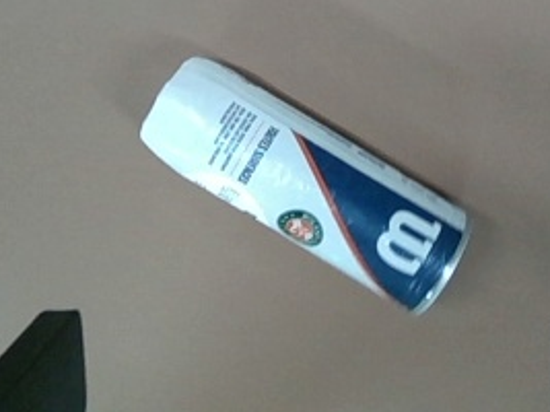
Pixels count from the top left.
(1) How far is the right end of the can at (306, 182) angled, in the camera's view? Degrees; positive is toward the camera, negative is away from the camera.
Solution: -6
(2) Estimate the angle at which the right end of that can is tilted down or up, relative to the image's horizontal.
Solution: 33° down
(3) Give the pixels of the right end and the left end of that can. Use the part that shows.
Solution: (451, 276) and (162, 88)
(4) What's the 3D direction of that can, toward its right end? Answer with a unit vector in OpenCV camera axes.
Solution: (0.84, 0.54, 0.09)
